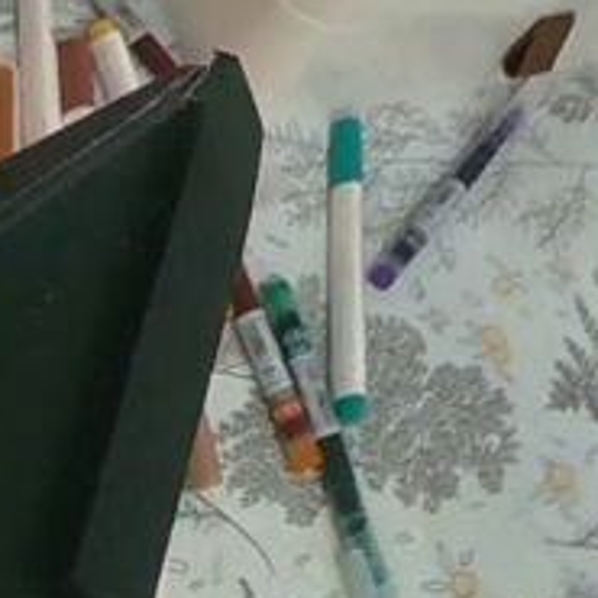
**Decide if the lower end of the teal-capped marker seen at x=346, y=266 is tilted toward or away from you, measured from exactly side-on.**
Toward

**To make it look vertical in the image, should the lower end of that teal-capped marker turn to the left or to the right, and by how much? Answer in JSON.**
{"turn": "left", "degrees": 1}

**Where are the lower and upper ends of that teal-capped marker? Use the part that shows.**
x=348, y=422 and x=345, y=117

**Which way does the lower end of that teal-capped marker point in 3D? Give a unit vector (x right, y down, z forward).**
x=0.02, y=0.91, z=-0.42

